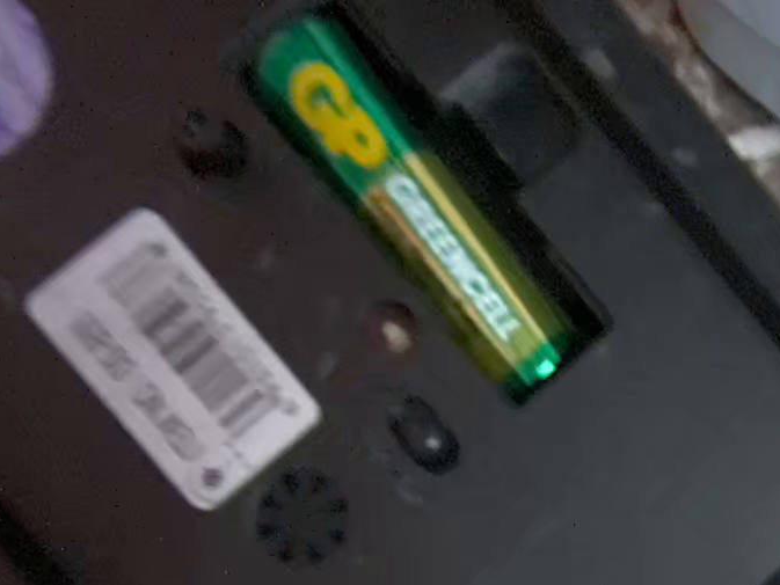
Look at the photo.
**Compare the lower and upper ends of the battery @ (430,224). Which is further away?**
upper

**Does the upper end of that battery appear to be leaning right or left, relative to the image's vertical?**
left

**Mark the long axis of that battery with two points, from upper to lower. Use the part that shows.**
(279,26) and (548,379)

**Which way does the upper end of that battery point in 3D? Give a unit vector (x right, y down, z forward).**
(-0.56, -0.70, 0.44)

